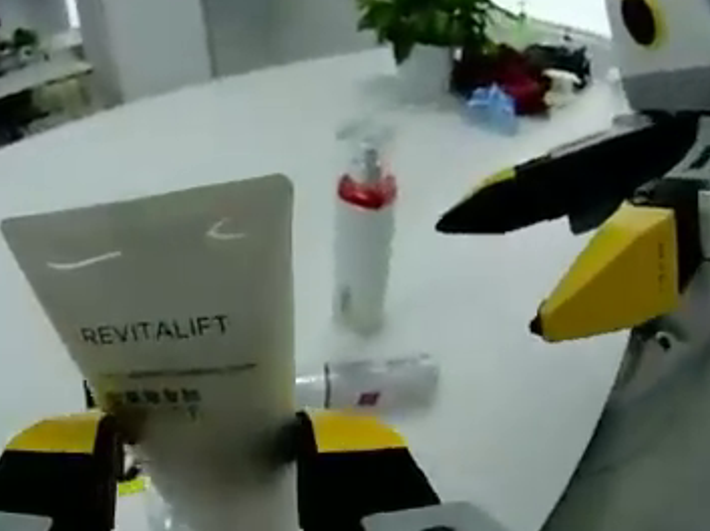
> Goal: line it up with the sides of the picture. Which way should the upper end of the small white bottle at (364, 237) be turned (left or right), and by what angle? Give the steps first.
Ends: upper (366, 139); lower (356, 334)
Result: turn it 3° left
